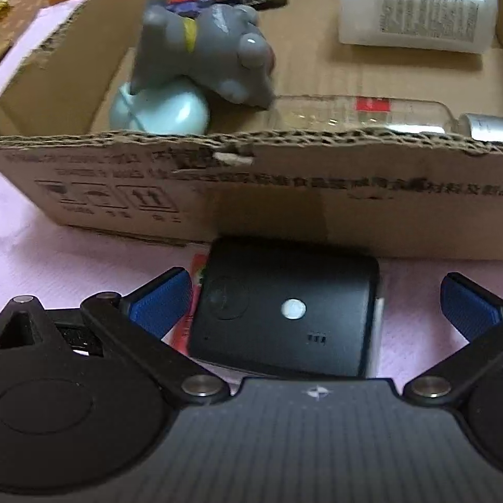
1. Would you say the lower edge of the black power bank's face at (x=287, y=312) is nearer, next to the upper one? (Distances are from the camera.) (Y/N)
Y
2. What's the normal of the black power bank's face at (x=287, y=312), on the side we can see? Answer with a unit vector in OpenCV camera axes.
(-0.21, -0.38, -0.90)
